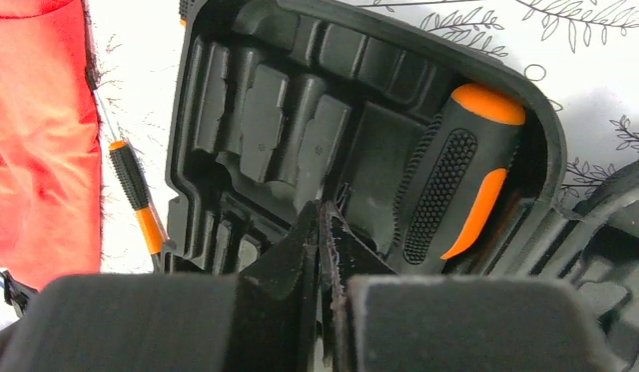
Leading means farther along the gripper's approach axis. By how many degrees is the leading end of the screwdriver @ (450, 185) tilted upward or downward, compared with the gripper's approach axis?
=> 67 deg up.
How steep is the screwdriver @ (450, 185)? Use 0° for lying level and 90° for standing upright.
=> 2 deg.
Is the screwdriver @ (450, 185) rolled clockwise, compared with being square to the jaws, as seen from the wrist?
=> Yes.
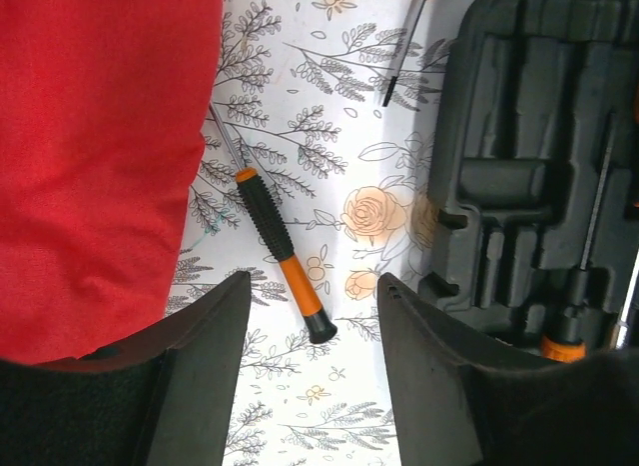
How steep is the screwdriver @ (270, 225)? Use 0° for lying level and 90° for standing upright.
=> 3 deg.
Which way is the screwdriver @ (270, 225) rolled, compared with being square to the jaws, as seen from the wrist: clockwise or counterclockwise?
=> CCW.
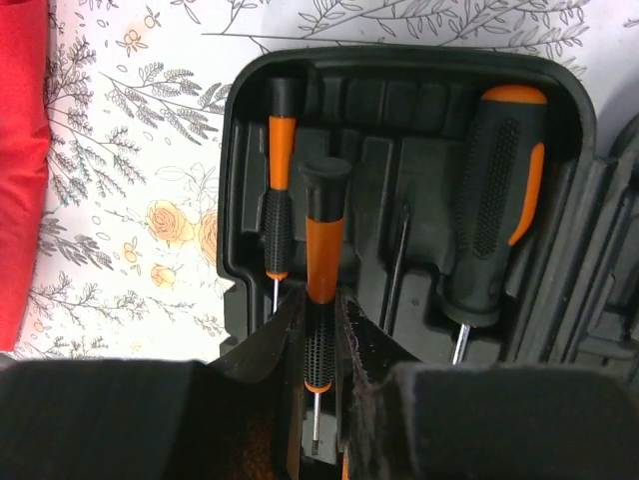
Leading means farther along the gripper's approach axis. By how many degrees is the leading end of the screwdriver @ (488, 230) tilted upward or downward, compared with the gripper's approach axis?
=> 65 deg up.
